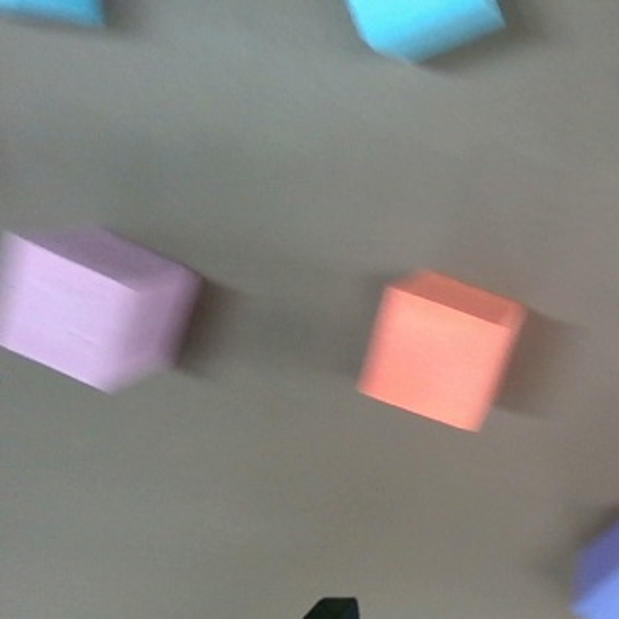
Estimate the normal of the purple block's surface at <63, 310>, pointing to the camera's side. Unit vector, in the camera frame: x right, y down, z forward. x=-0.39, y=0.22, z=-0.89
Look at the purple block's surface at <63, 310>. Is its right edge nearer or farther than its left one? nearer
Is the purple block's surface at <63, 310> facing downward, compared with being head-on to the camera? yes
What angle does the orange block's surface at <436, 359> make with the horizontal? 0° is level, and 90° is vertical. 0°
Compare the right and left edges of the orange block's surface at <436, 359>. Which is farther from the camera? the left edge
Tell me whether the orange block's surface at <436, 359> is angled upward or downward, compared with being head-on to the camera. downward
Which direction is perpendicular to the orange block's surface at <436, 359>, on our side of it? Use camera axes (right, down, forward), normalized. x=-0.40, y=0.21, z=-0.89
